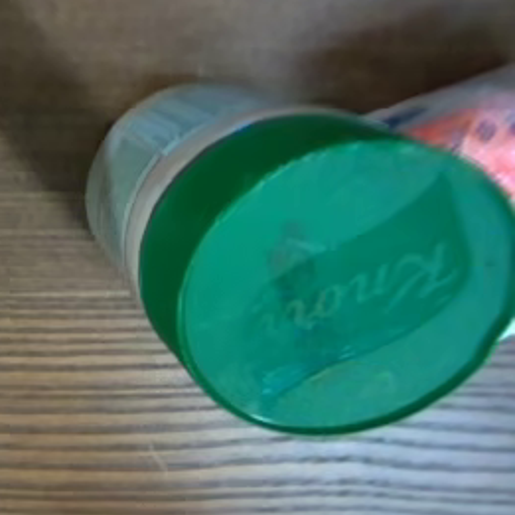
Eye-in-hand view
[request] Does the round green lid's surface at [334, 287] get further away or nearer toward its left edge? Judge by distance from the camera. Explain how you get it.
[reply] Normal (right, down, forward): x=0.40, y=0.35, z=-0.85
Result: nearer
